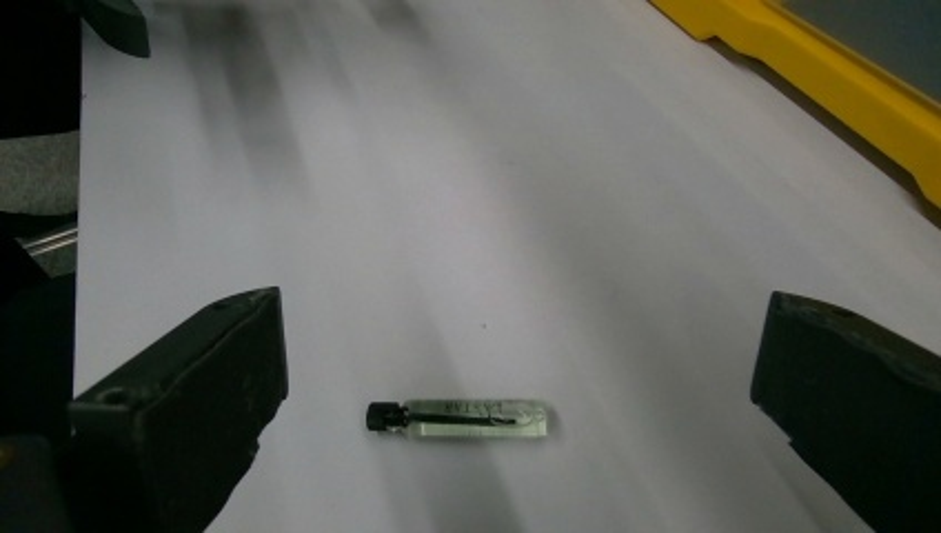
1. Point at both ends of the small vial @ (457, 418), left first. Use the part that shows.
(366, 417) and (547, 418)
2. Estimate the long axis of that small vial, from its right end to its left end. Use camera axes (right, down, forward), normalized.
x=-1.00, y=0.00, z=0.03
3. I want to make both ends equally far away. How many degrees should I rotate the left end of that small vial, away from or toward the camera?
turn it 3 deg toward the camera
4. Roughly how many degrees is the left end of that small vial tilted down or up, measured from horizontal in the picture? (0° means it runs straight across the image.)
0 deg
